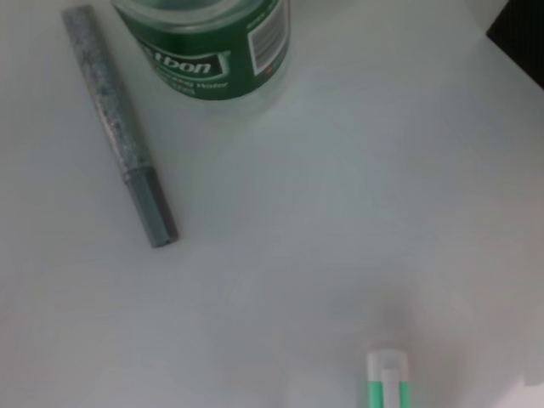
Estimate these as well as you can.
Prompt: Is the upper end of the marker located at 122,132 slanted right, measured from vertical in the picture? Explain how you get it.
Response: Ends: upper 73,7; lower 167,244
Result: No

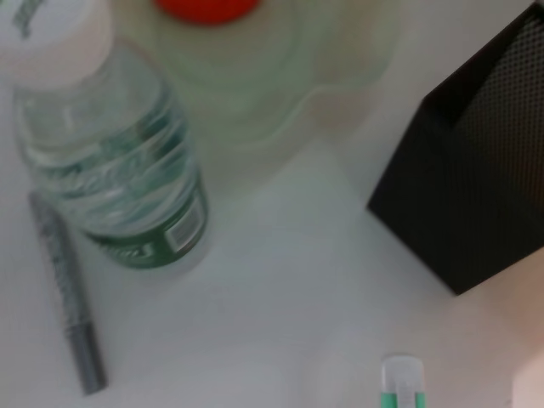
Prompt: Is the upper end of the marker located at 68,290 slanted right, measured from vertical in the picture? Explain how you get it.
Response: Ends: upper 40,191; lower 96,391
Result: No

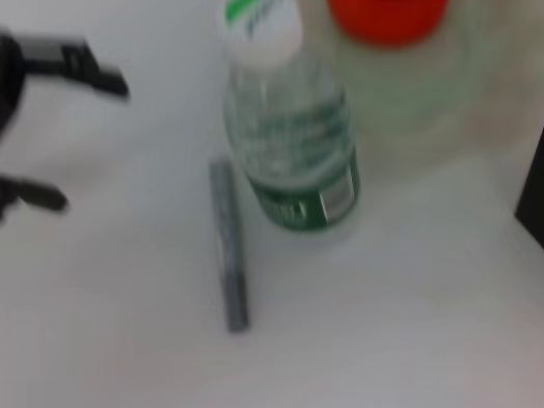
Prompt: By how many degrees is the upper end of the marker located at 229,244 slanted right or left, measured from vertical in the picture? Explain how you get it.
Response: Ends: upper 219,158; lower 238,332
Result: 6° left

